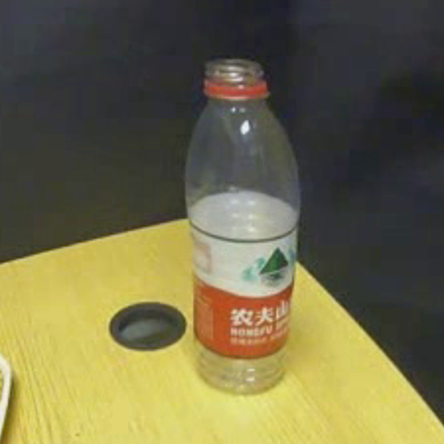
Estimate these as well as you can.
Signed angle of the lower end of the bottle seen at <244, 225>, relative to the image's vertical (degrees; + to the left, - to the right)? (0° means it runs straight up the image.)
0

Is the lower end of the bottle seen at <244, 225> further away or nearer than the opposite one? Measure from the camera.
further away

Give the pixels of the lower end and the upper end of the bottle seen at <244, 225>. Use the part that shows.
<236, 392> and <236, 59>

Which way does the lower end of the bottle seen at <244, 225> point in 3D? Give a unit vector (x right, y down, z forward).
[-0.02, 0.96, 0.28]

